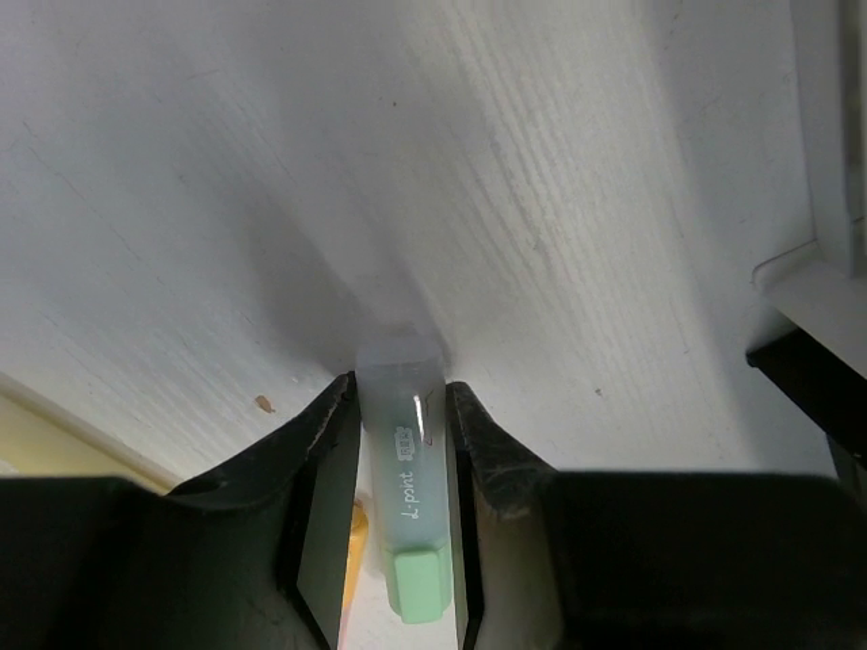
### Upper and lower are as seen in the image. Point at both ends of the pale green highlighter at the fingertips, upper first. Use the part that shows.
column 396, row 337 and column 421, row 623

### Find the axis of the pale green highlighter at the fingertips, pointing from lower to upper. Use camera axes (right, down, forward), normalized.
(-0.05, -0.90, -0.44)

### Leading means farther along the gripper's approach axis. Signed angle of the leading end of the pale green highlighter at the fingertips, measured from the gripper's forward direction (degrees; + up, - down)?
66

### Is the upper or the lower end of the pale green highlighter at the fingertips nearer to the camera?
upper

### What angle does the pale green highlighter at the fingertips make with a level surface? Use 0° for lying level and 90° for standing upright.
6°

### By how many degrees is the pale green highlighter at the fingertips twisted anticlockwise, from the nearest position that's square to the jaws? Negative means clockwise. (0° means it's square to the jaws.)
3

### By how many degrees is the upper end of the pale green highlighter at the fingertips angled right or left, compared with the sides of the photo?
left by 5°

